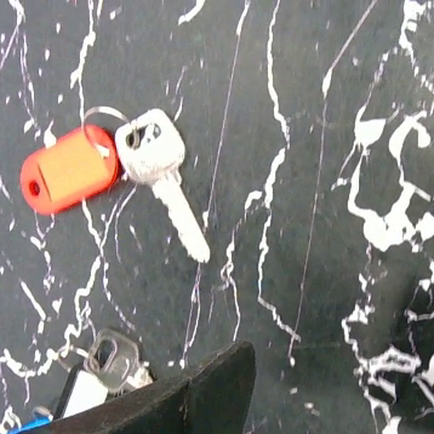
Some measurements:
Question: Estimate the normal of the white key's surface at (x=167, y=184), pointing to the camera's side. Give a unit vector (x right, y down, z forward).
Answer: (-0.53, 0.13, -0.84)

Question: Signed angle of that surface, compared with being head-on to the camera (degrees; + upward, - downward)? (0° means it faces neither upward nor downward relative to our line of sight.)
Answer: -6

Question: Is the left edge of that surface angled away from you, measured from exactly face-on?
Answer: yes

